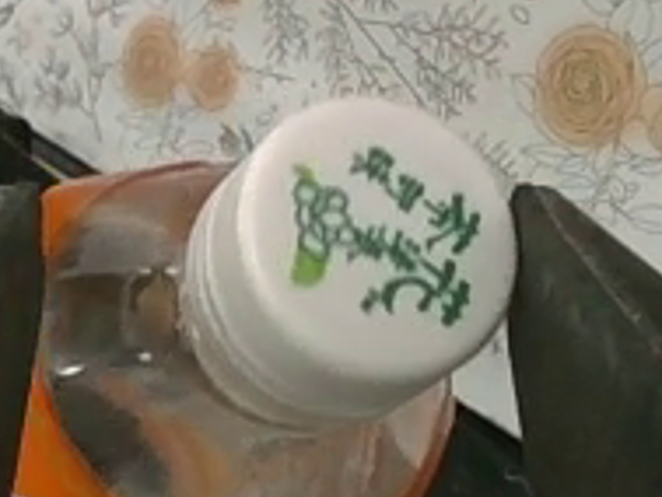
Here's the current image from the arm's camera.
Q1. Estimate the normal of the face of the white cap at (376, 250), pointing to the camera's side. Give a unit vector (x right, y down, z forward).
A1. (0.32, -0.18, -0.93)

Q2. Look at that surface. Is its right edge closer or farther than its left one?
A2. Farther

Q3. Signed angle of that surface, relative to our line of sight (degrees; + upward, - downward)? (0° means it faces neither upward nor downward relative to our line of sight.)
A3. 11

